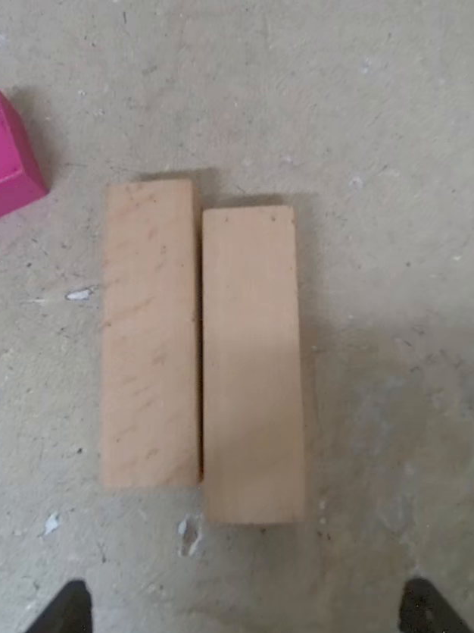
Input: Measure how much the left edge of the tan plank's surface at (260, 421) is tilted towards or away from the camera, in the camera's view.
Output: 4 degrees away
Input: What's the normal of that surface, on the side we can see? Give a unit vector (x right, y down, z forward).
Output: x=-0.11, y=-0.23, z=-0.97
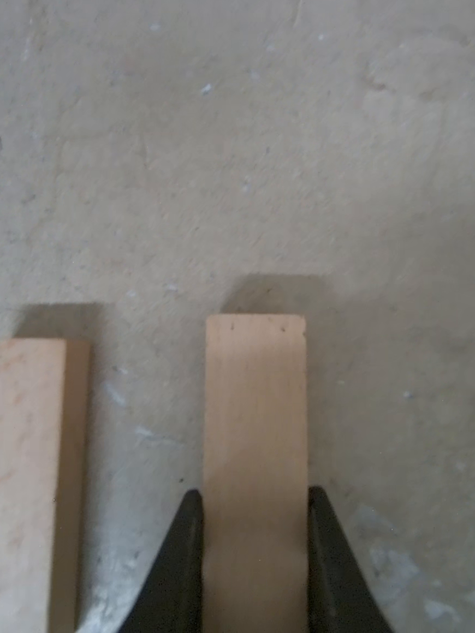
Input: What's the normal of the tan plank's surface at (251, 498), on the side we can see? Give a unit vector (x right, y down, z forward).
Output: x=-0.01, y=-0.17, z=-0.99
